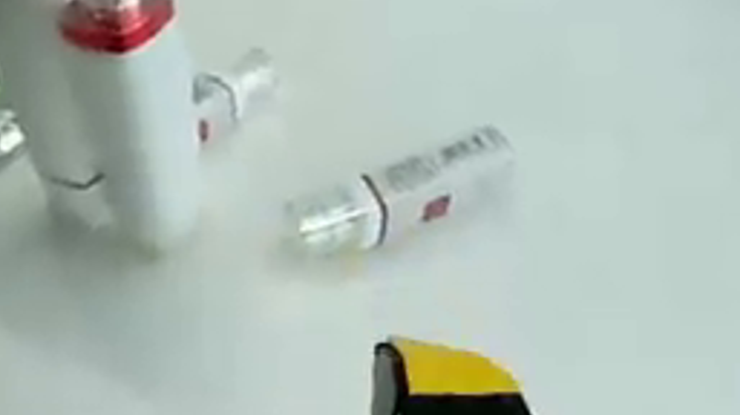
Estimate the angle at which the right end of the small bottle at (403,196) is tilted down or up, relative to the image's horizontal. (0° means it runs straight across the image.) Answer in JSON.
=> {"direction": "up", "degrees": 23}
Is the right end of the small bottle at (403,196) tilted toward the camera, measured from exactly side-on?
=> No.
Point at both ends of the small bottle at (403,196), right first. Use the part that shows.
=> (510,146) and (293,239)
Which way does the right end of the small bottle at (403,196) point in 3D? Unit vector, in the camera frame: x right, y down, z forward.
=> x=0.88, y=-0.31, z=0.35
